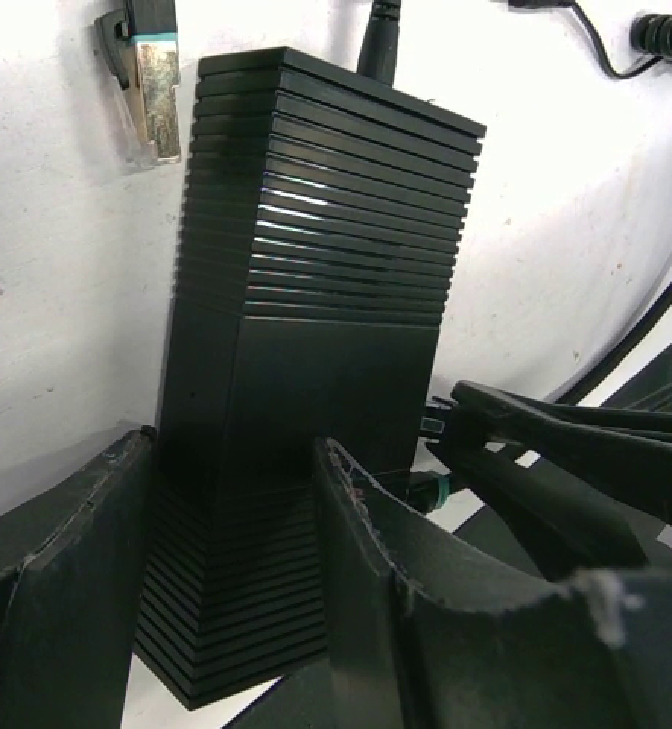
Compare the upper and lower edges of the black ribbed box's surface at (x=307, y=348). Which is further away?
The lower edge
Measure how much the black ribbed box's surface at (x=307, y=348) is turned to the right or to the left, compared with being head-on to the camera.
To the right by 41°
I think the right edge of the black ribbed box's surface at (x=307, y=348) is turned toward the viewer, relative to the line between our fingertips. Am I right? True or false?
False
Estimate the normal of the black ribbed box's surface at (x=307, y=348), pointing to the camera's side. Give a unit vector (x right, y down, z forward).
(0.67, 0.23, -0.71)
